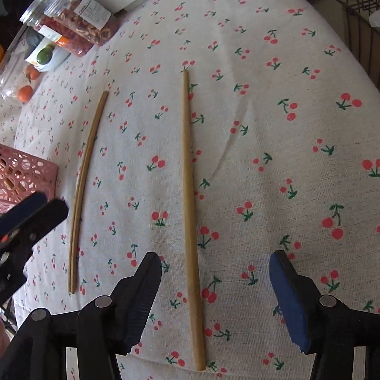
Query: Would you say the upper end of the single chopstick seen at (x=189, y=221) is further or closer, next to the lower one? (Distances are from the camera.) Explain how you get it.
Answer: Ends: upper (x=185, y=69); lower (x=201, y=371)
Axis, lower to upper (right, down, forward): (-0.04, -0.96, 0.27)
Result: further
